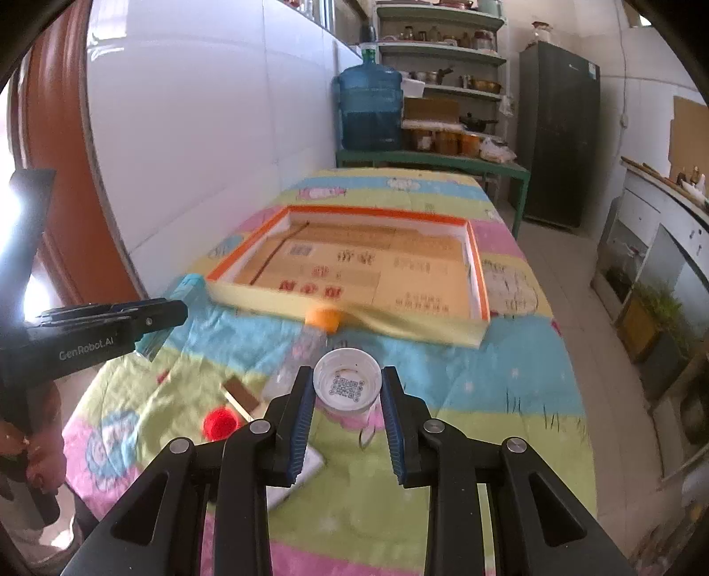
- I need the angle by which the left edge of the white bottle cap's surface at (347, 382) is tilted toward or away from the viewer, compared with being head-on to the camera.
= 0°
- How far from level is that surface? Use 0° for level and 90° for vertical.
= 6°
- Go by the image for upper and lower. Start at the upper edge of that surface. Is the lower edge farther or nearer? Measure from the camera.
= nearer
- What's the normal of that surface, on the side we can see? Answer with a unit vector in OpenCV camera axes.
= [0.02, -0.74, -0.67]
